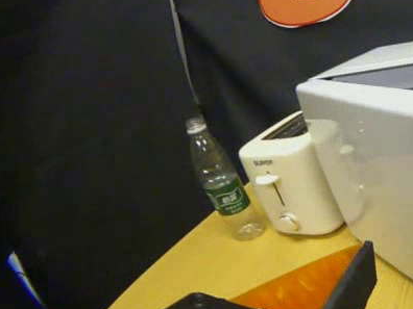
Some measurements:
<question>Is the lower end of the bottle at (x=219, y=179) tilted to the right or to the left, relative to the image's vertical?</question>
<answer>To the right</answer>
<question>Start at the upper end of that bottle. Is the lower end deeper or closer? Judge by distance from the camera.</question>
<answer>Deeper</answer>
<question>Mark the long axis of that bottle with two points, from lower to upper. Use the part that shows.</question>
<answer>(x=253, y=238) and (x=192, y=117)</answer>
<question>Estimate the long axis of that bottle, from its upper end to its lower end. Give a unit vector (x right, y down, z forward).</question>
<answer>x=0.37, y=0.90, z=0.22</answer>
